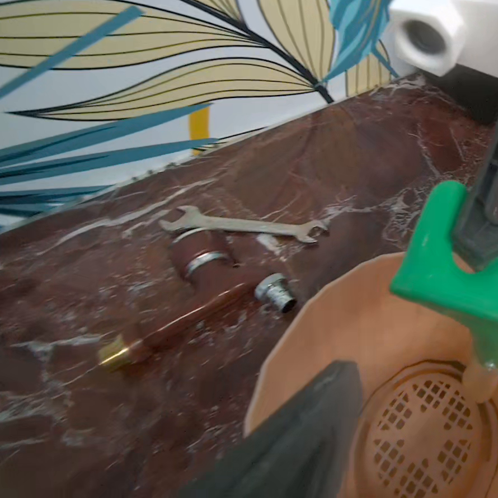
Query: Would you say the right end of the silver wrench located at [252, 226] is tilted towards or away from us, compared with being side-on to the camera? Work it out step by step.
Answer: Ends: right [326, 234]; left [161, 215]
Axis, left to right (right, down, forward): (0.84, 0.17, -0.52)
Result: Towards us.
